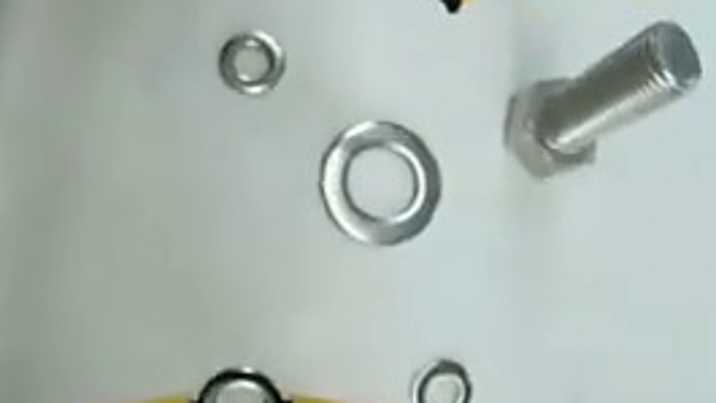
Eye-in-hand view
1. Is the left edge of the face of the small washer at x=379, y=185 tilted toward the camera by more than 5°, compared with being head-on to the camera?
Yes.
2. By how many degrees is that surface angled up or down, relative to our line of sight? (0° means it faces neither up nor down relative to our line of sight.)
12° up.
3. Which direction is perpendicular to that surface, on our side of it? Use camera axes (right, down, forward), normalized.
[0.25, -0.17, -0.95]
